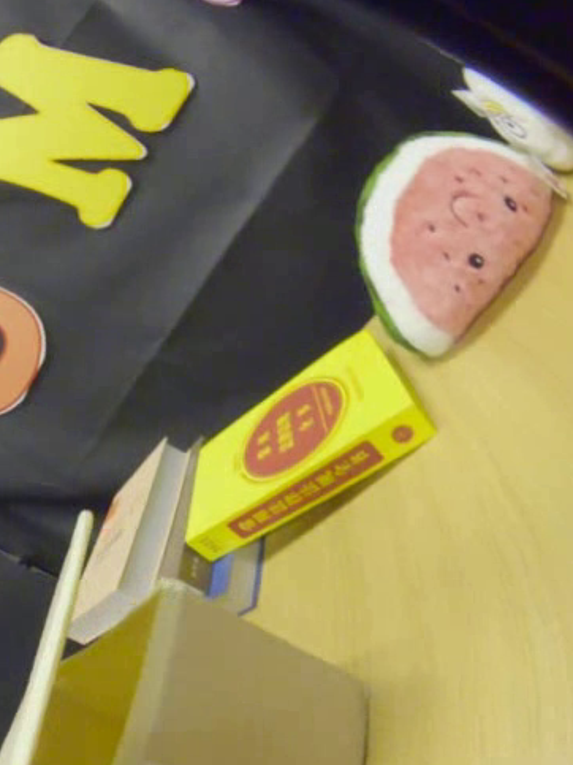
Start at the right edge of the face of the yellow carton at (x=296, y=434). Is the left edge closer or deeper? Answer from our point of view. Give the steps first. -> Normal (right, down, forward): [-0.66, -0.63, -0.41]
Result: deeper
